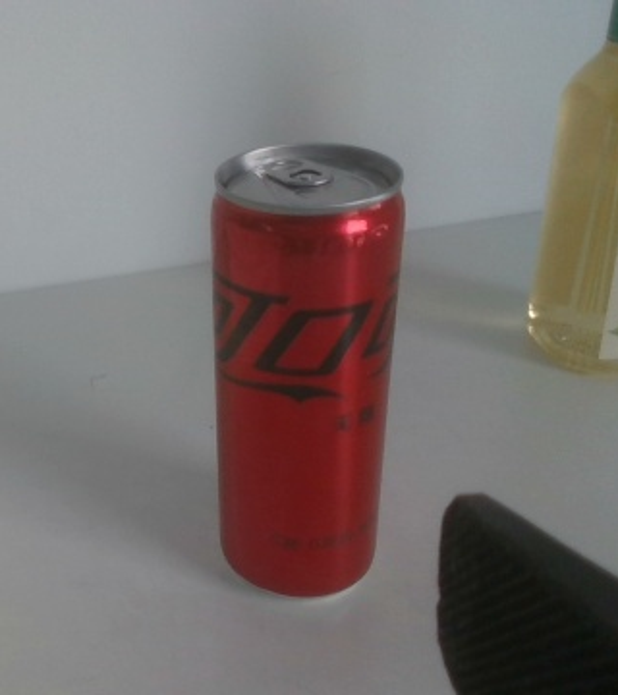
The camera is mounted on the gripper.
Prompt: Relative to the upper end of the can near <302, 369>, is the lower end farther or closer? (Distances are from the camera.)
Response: Farther.

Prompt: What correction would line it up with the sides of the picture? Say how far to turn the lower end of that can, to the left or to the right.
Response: 0 degrees.

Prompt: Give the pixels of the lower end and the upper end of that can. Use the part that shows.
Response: <303, 596> and <302, 145>

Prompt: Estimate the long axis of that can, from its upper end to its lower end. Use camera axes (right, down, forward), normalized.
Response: [0.00, 0.83, 0.56]

